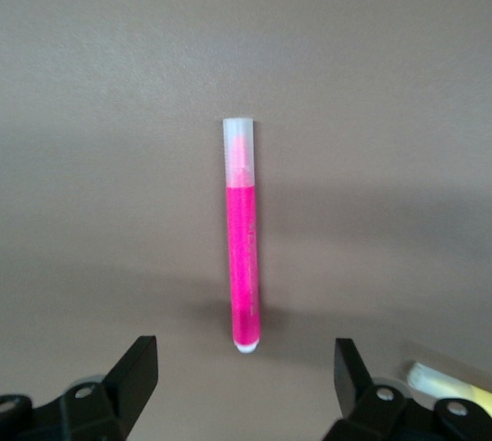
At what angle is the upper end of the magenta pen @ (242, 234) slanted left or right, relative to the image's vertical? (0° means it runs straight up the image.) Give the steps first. Ends: upper (236, 118); lower (248, 352)
Result: 3 degrees left.
